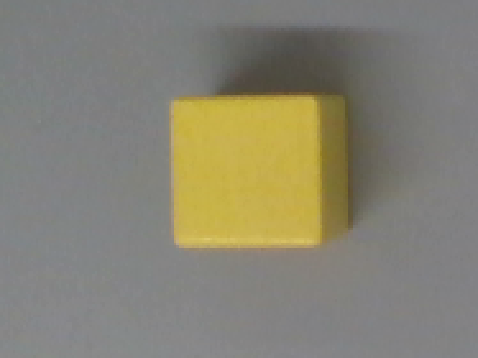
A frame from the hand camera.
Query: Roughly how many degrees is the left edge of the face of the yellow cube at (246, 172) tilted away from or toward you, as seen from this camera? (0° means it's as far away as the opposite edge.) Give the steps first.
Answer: Normal (right, down, forward): x=-0.19, y=0.04, z=-0.98
Result: Away by 11 deg
